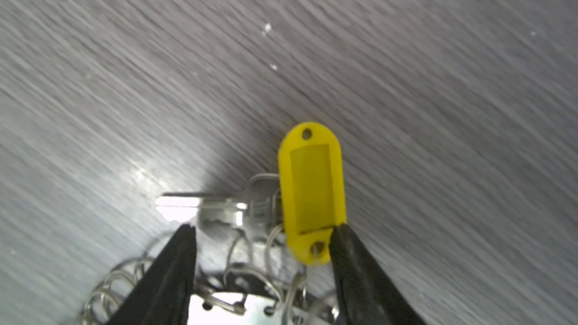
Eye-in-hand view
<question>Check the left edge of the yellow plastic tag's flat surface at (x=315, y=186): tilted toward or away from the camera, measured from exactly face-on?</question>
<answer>Toward</answer>
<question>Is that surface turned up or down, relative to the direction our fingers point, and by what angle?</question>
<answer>Up by 21°</answer>
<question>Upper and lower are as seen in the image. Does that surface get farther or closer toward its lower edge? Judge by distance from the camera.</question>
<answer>Farther</answer>
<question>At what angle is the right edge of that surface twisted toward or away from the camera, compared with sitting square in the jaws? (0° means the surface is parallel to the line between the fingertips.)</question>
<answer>0°</answer>
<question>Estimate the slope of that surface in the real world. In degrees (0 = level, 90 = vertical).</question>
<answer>3°</answer>
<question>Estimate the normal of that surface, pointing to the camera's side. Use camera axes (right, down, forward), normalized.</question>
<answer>x=0.08, y=0.37, z=-0.93</answer>
